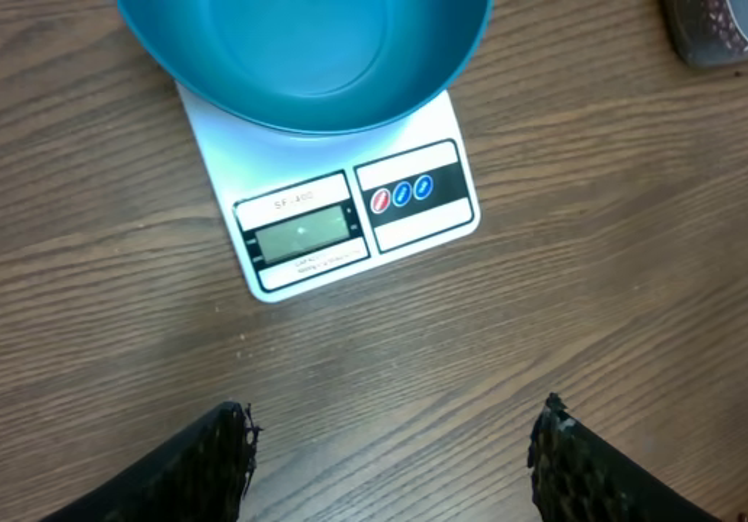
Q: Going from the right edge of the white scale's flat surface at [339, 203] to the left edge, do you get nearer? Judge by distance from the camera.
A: Yes.
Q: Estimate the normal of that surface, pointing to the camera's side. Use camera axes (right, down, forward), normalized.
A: x=0.23, y=0.10, z=-0.97
